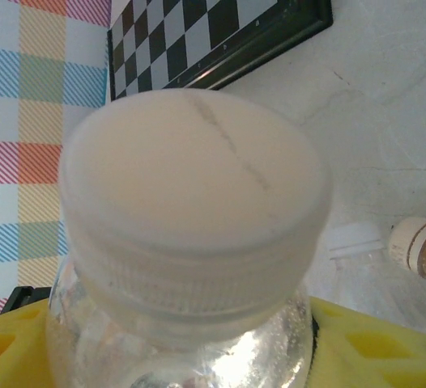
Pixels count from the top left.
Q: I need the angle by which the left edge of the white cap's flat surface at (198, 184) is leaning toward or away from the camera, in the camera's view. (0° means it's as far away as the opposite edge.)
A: 9 degrees toward the camera.
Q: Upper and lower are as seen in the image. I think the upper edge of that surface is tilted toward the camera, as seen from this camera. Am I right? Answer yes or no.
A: No.
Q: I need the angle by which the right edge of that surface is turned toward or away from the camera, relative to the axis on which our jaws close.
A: 4 degrees away from the camera.
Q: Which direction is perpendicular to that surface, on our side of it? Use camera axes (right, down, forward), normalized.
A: (0.16, -0.60, -0.79)
